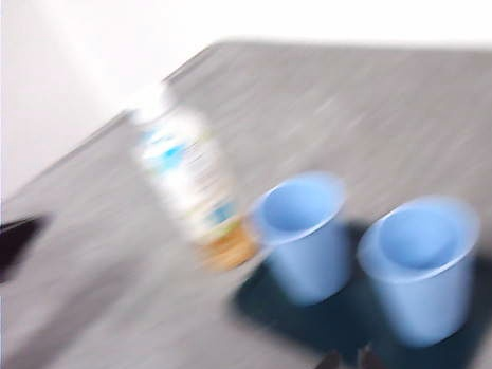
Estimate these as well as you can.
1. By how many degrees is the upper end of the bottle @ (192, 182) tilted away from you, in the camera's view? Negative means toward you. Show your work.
Ends: upper (146, 89); lower (233, 267)
Axis, lower to upper (right, down, forward): x=-0.27, y=-0.75, z=-0.60
Result: -36
